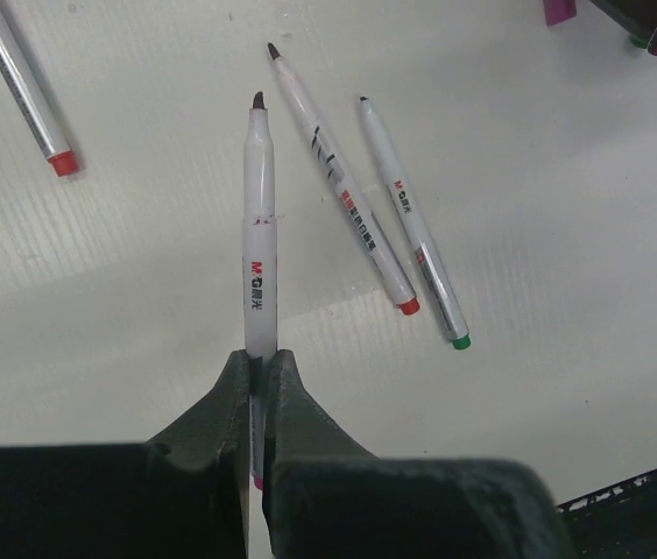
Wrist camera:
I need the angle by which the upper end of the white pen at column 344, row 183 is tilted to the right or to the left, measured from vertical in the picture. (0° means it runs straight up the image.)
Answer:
28 deg left.
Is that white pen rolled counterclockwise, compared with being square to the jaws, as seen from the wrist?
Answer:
Yes.
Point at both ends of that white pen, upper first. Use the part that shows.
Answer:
column 268, row 44 and column 413, row 313
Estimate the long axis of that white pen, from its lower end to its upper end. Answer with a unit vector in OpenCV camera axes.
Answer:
x=-0.48, y=-0.84, z=-0.27
